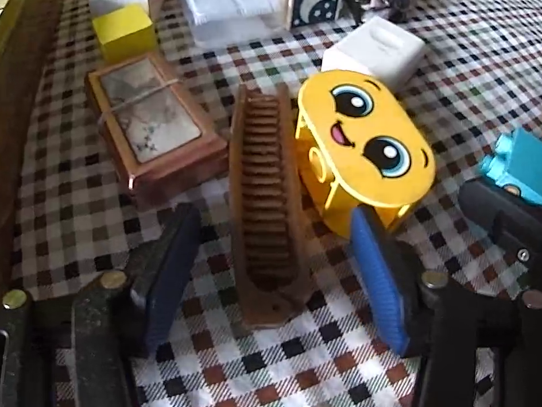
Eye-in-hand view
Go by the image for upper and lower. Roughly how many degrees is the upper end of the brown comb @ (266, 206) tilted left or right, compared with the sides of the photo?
5° left

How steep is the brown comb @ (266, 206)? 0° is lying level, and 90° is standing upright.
0°

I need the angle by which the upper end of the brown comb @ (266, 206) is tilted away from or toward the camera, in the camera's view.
30° away

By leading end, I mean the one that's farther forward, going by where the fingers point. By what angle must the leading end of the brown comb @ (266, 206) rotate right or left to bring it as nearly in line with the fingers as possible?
turn it 6° right

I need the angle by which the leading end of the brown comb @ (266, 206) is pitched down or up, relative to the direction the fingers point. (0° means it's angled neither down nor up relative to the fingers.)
35° up

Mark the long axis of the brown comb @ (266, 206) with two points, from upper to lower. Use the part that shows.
(255, 84) and (277, 326)

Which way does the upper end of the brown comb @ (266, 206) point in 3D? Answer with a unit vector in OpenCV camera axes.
x=-0.09, y=-0.89, z=0.45

